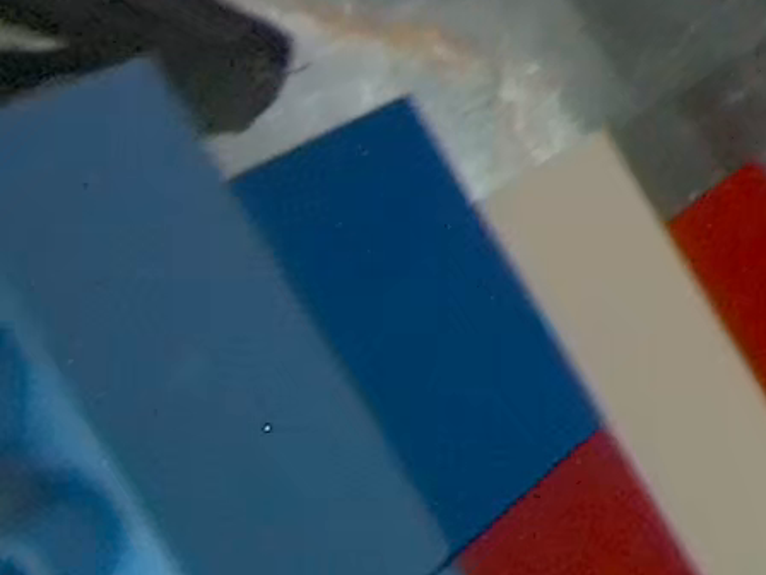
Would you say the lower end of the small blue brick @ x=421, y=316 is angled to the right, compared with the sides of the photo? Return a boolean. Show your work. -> Ends: lower x=530, y=495; upper x=312, y=137
Result: True
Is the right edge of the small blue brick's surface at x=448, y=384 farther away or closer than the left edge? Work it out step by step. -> Normal (right, down, forward): x=0.49, y=-0.30, z=-0.82
Result: Farther away.
